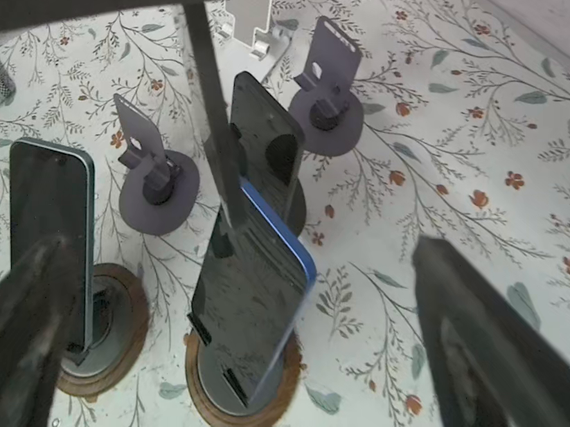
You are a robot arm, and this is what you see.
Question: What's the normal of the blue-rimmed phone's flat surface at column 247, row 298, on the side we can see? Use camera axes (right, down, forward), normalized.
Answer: x=-0.69, y=0.44, z=-0.58

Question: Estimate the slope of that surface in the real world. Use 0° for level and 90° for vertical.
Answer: 64 degrees

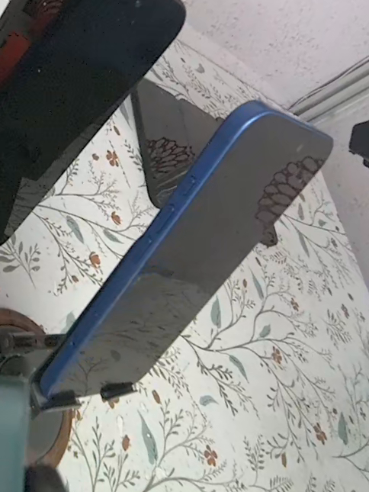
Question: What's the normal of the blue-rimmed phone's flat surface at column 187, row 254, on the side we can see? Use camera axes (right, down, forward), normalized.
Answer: x=0.59, y=0.67, z=-0.45

